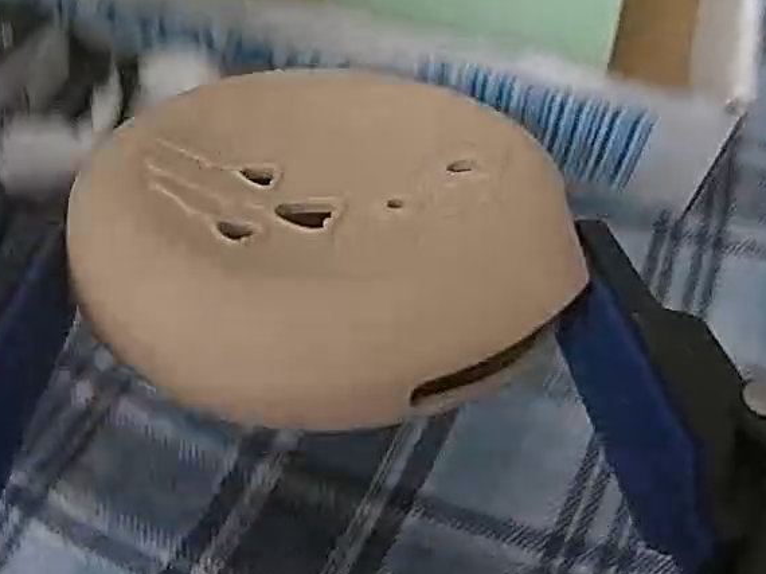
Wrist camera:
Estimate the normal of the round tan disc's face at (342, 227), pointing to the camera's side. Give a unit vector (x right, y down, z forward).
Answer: (0.04, -0.70, -0.72)
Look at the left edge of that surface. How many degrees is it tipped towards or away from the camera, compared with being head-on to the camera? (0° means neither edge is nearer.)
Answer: 1° towards the camera
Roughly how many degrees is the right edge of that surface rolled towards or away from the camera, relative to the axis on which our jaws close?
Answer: 1° towards the camera
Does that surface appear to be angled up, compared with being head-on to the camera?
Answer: yes
